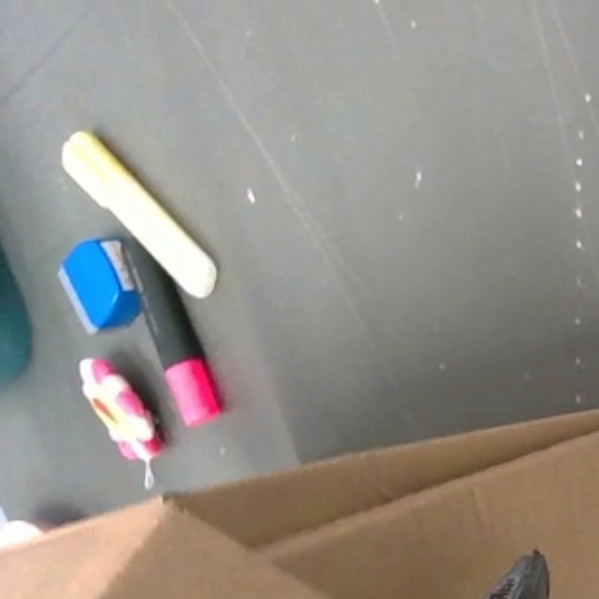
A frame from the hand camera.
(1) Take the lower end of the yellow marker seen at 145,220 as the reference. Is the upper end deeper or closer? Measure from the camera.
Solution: deeper
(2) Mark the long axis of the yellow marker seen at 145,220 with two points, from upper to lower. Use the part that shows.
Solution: 65,140 and 214,290
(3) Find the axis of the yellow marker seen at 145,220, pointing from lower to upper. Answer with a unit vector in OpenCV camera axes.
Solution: (-0.58, -0.60, 0.54)
